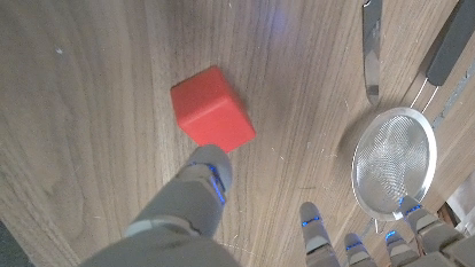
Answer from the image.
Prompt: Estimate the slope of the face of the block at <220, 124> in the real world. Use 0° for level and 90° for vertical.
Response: 6 deg.

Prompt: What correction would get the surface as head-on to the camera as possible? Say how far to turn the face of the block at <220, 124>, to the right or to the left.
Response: Turn it 13 deg left.

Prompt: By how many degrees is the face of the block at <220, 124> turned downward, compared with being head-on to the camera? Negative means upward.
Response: 31

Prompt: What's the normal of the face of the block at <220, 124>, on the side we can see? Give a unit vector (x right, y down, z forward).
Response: (0.23, 0.52, -0.82)

